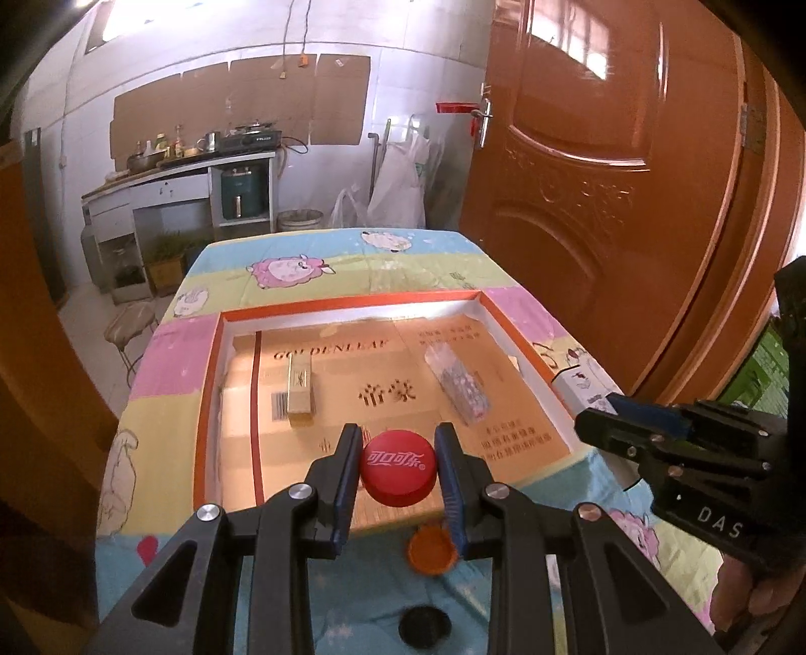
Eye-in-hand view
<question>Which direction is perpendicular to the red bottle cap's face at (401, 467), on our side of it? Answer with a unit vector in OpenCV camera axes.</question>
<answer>(-0.04, -0.72, -0.69)</answer>
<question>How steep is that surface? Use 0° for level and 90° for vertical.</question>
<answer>12°</answer>
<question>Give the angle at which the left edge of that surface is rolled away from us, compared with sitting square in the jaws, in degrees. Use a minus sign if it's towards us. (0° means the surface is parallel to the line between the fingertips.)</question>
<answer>4</answer>
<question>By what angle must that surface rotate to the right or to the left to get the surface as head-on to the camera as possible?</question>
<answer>turn it to the right by 3°</answer>
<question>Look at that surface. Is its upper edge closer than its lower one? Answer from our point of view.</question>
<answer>no</answer>
